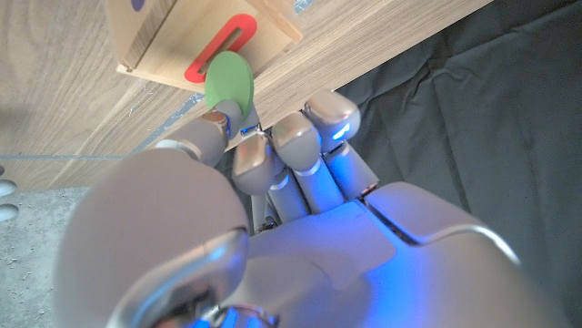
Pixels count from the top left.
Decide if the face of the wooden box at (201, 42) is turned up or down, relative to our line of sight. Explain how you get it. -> Normal (right, down, forward): (0.32, 0.93, -0.18)
Result: down
